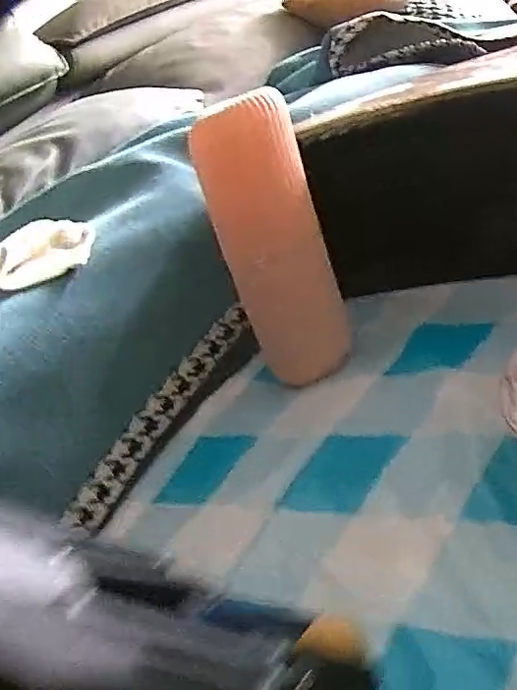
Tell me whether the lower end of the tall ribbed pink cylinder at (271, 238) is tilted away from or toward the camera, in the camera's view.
Away
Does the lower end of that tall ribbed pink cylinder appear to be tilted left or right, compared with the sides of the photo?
Right
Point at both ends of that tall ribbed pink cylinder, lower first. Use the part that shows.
(320, 380) and (232, 97)
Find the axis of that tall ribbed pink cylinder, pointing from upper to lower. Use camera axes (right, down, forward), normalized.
[0.40, 0.85, 0.36]
